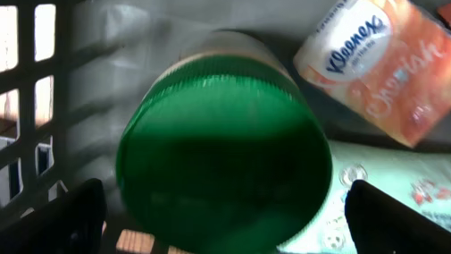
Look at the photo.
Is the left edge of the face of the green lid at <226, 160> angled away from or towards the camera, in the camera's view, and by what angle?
0°

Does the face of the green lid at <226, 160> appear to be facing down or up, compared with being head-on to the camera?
Down

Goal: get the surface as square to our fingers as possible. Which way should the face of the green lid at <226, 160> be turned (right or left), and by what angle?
Turn it 1° right

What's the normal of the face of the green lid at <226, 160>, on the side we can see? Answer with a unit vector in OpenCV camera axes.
[-0.01, 0.42, -0.91]

